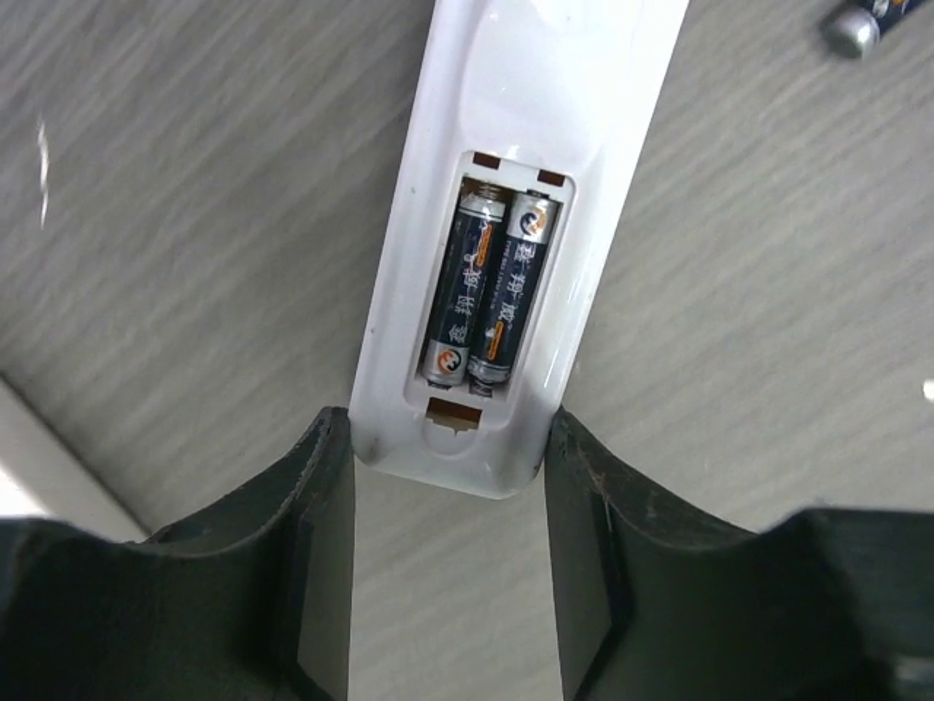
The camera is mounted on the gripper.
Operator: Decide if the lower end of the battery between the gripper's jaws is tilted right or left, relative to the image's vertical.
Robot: Left.
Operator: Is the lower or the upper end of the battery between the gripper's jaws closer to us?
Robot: Upper.
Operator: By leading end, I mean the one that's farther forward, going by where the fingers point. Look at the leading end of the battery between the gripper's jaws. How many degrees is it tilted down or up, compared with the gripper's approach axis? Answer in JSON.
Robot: {"direction": "up", "degrees": 57}
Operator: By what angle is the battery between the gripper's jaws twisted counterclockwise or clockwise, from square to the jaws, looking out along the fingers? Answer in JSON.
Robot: {"direction": "clockwise", "degrees": 19}
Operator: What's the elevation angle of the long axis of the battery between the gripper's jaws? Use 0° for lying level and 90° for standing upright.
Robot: 4°.
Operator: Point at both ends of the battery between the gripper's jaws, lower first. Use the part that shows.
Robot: (480, 395) and (545, 195)
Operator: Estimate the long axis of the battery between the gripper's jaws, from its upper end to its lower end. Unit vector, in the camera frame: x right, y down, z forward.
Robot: (-0.29, 0.92, 0.28)
